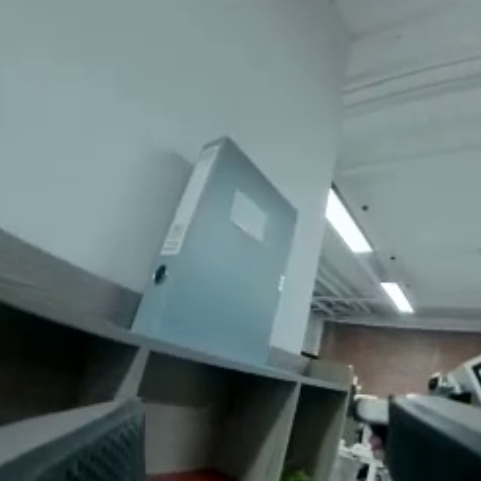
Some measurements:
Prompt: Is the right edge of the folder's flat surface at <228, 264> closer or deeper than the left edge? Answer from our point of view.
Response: Deeper

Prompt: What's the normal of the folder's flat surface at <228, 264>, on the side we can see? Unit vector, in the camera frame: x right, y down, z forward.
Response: [0.74, -0.06, -0.67]

